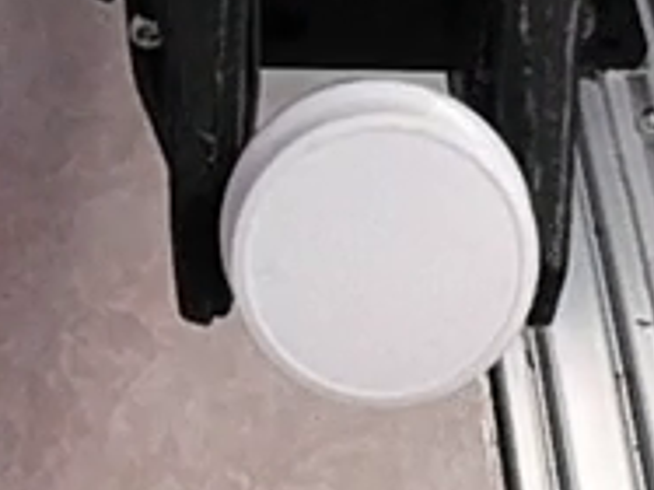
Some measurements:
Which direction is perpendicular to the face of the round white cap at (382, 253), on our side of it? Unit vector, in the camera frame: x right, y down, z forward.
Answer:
x=0.01, y=0.21, z=-0.98
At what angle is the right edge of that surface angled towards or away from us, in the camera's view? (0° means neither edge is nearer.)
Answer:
3° away from us
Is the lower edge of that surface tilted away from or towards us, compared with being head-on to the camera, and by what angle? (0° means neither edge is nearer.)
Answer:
12° away from us
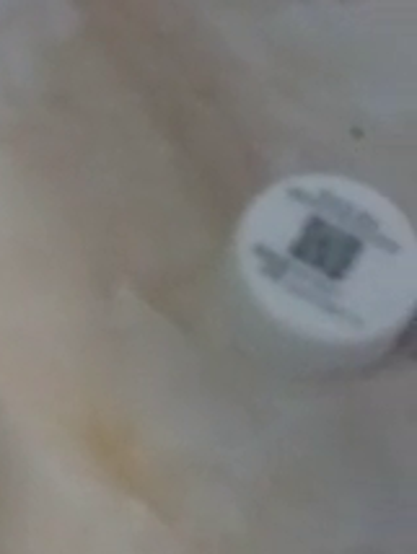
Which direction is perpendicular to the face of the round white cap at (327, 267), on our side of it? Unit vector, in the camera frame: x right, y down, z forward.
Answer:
x=0.18, y=-0.51, z=-0.84
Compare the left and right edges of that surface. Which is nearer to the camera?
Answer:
the left edge
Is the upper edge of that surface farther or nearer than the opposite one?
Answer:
farther
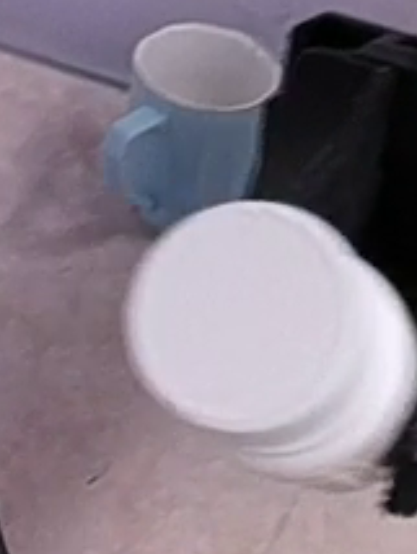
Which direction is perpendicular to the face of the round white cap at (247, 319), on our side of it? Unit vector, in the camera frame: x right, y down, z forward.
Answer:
x=-0.28, y=-0.24, z=-0.93
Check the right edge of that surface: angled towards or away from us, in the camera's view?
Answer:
towards us
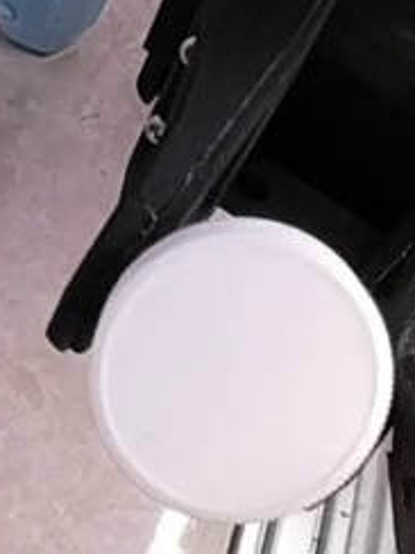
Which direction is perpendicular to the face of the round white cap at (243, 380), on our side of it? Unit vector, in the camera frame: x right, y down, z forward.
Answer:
x=-0.04, y=0.05, z=-1.00
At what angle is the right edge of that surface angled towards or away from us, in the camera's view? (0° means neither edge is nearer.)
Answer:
0°
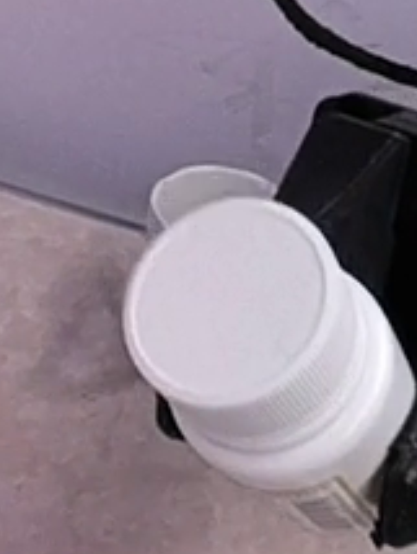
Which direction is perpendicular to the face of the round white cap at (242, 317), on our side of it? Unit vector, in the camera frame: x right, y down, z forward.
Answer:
x=-0.35, y=-0.43, z=-0.83
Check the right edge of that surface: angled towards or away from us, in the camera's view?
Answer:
towards us
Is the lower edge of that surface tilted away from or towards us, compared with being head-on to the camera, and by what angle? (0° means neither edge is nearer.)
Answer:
25° towards us
